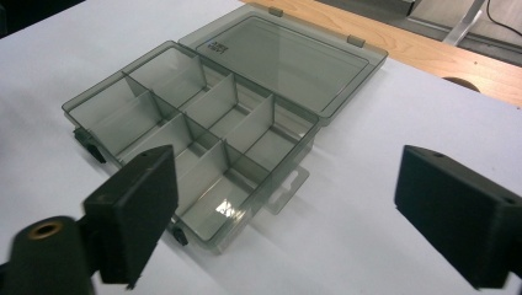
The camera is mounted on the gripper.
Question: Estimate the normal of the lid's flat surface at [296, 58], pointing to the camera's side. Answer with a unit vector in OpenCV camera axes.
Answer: x=-0.06, y=-0.56, z=-0.82

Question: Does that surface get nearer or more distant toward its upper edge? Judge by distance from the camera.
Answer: more distant

